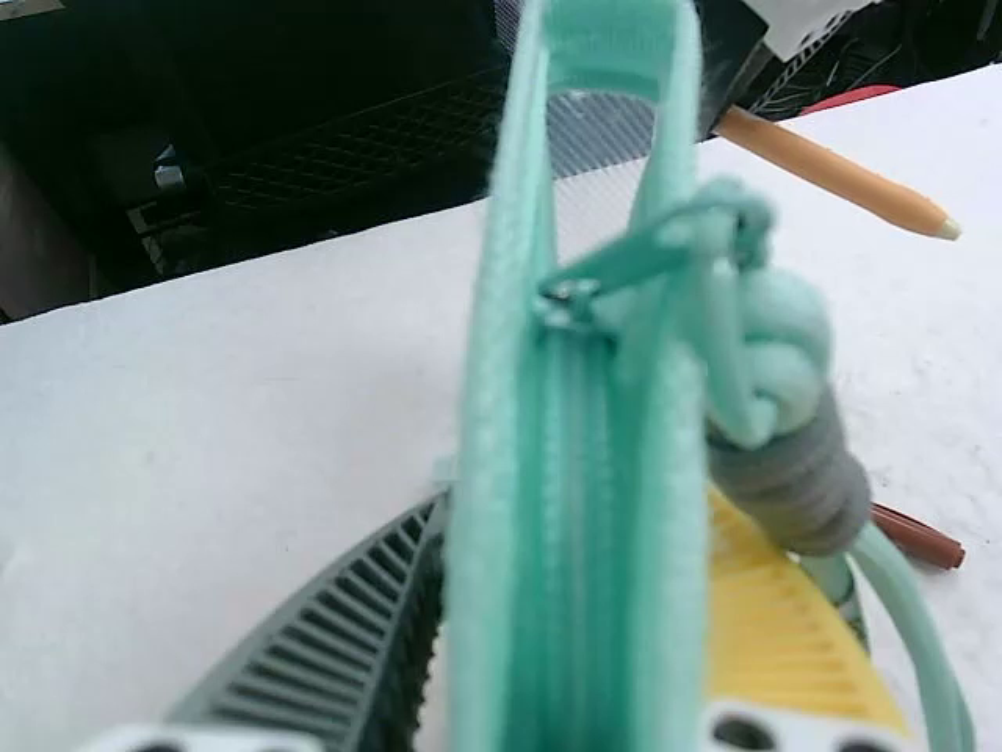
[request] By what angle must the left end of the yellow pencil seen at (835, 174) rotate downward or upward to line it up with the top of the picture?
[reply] turn it 26° downward
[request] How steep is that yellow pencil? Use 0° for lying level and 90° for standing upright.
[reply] 11°
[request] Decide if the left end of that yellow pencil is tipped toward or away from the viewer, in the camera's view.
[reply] away from the viewer
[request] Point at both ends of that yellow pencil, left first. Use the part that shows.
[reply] (720, 119) and (959, 234)
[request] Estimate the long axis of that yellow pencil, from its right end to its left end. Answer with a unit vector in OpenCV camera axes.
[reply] x=-0.73, y=-0.56, z=0.41
